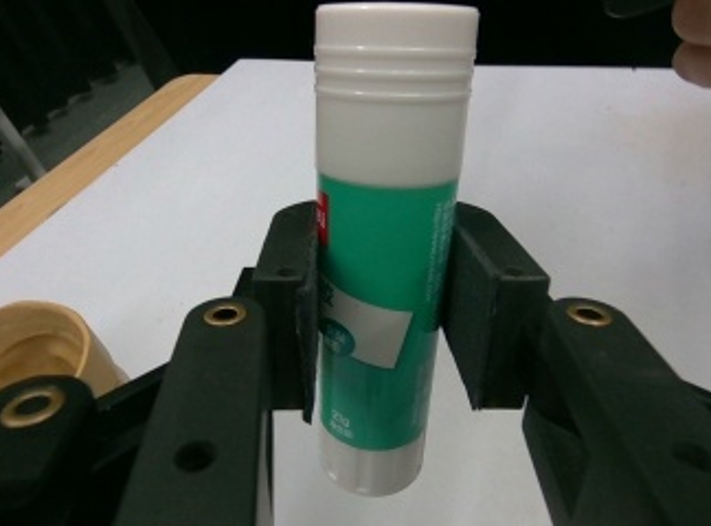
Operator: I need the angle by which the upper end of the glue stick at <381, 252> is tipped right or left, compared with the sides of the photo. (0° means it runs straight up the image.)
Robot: 2 degrees right
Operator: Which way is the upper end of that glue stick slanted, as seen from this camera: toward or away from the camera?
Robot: toward the camera
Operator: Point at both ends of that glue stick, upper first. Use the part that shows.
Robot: <389, 3> and <372, 495>
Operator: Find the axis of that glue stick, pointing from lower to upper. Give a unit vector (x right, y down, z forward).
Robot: x=0.01, y=-0.93, z=-0.36
